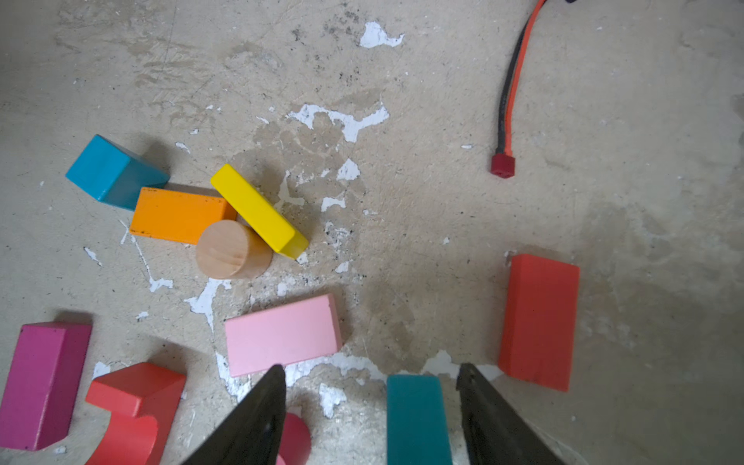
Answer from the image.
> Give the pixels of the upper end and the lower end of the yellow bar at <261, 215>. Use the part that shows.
<218, 170> and <299, 255>
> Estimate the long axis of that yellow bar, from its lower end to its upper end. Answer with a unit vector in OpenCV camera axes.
[-0.73, -0.66, 0.16]
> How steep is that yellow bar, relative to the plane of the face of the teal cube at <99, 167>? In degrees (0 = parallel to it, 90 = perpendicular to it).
2 degrees
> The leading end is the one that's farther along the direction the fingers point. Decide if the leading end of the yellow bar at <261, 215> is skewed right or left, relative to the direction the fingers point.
Left
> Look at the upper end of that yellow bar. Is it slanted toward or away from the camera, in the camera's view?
Away
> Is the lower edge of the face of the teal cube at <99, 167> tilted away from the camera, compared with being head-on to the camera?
No
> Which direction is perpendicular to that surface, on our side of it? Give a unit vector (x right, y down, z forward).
[-0.03, -0.15, -0.99]
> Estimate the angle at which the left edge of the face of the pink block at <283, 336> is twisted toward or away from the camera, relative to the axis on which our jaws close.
5 degrees away
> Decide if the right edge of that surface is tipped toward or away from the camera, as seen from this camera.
Toward
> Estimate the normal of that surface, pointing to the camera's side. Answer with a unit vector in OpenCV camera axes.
[-0.08, -0.16, -0.98]
